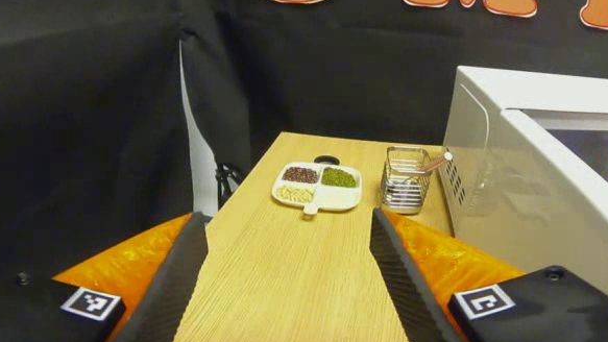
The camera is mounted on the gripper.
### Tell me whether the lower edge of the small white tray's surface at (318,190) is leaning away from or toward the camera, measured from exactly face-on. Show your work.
Normal (right, down, forward): x=0.06, y=-0.83, z=-0.55
Result: Toward

